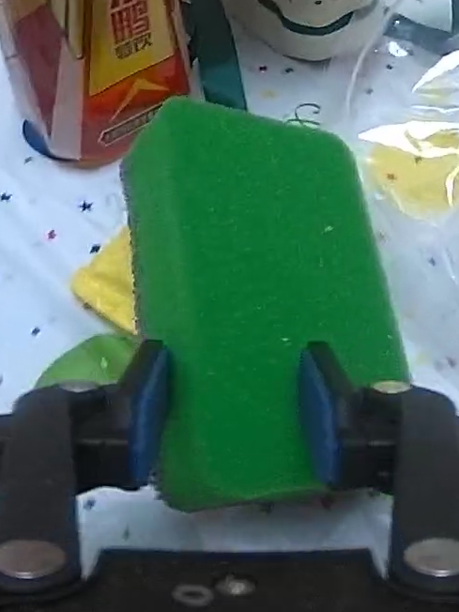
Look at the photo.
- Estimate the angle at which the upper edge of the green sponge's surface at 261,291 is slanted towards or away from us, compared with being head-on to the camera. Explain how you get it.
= Normal (right, down, forward): [0.42, -0.32, -0.85]
Result: 23° away from us
